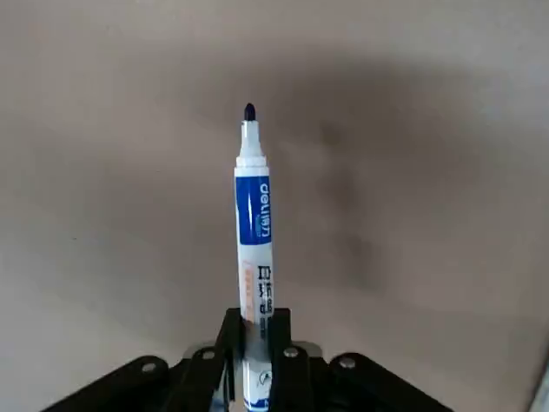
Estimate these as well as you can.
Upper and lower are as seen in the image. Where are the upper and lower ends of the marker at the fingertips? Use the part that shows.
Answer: column 250, row 103 and column 258, row 411
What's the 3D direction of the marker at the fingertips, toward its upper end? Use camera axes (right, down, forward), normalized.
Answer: [-0.02, -1.00, -0.05]
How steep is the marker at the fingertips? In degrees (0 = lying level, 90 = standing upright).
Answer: 15 degrees
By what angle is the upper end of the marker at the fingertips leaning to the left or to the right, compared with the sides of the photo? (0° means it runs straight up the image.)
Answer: 2 degrees to the left
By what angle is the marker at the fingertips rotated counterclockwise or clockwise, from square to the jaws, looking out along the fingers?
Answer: 1 degree counterclockwise
